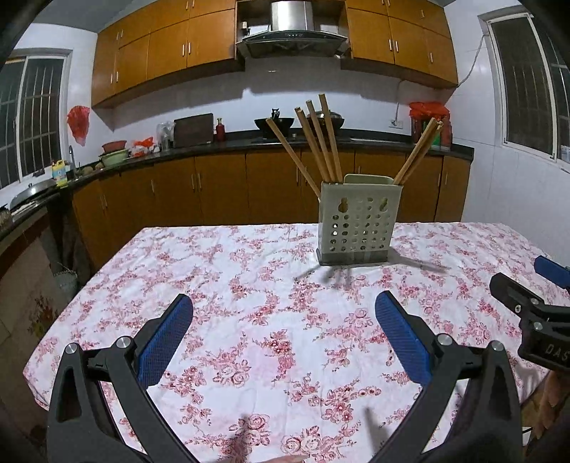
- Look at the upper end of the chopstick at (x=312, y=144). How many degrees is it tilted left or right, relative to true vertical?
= Left by 21°.
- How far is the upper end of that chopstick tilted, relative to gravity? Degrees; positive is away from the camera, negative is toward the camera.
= -19
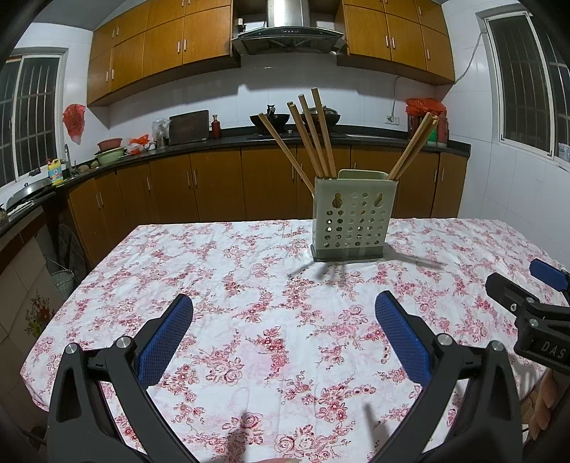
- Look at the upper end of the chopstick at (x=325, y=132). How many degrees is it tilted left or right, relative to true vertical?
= Left by 13°.
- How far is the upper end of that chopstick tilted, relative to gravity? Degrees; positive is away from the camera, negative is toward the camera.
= -24
